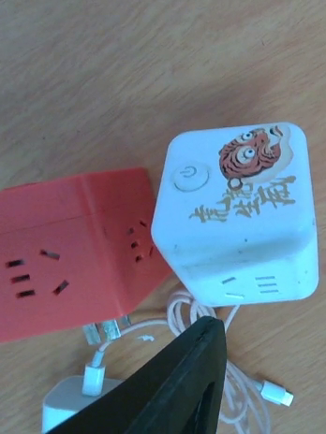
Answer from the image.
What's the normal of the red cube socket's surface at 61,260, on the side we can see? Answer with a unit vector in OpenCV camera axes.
[-0.33, 0.19, -0.93]

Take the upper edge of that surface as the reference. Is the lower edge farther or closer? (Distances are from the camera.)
farther

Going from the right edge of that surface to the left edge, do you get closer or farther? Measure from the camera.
farther

